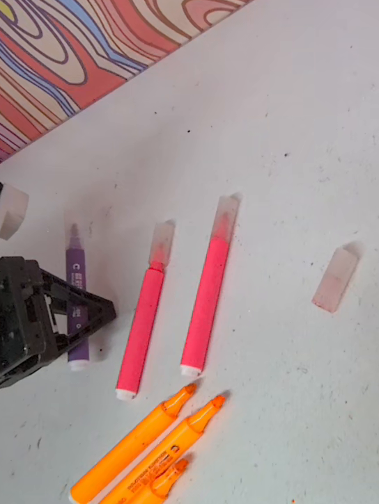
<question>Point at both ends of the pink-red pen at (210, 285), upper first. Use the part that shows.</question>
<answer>(230, 195) and (190, 376)</answer>
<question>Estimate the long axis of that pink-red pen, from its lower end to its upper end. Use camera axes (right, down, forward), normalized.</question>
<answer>[0.23, -0.89, 0.39]</answer>
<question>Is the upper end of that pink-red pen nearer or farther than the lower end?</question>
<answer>farther</answer>
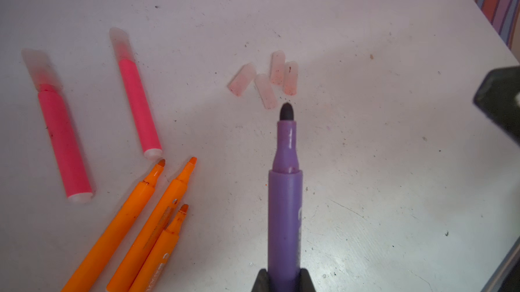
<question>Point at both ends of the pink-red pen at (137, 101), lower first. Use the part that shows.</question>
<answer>(155, 160) and (115, 27)</answer>
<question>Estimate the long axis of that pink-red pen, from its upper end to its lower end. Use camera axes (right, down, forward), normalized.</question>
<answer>[0.36, 0.88, -0.30]</answer>
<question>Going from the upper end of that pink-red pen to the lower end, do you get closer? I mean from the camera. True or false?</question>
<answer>true</answer>
